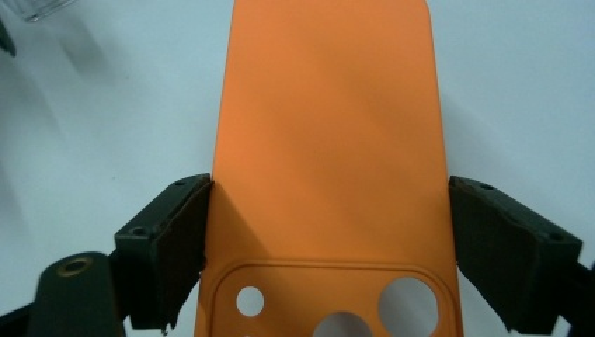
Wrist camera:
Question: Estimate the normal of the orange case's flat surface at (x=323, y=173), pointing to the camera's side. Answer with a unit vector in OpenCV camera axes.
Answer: (-0.01, -0.30, -0.95)

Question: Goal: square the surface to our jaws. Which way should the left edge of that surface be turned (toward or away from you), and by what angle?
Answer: turn it 1° toward me

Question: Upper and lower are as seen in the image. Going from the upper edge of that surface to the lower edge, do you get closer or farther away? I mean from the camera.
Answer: closer

